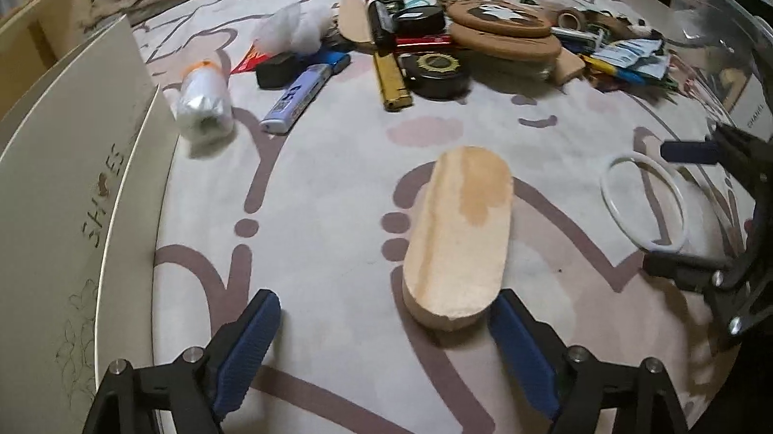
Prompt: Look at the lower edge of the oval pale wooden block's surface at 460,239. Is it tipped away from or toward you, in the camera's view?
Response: Toward

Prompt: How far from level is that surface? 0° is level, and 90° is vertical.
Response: 0 degrees

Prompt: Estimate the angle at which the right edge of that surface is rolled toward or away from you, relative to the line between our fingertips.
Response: 4 degrees toward

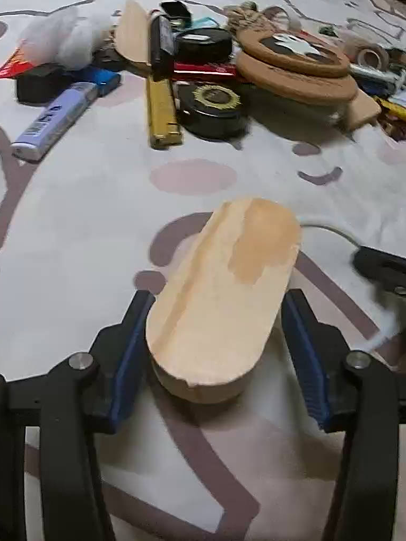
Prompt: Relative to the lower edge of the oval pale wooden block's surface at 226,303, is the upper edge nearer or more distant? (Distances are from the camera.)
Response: More distant

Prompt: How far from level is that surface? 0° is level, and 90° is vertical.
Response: 10 degrees

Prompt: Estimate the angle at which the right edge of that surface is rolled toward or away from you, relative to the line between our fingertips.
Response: 2 degrees away

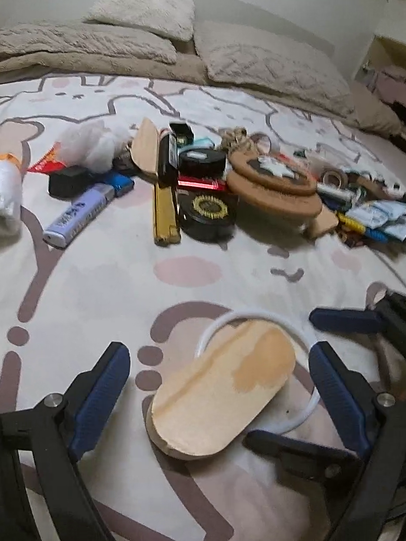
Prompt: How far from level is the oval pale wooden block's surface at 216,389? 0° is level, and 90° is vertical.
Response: 1 degree

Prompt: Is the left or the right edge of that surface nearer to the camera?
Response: Left

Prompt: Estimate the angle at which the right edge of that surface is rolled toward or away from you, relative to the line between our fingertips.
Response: 16 degrees away

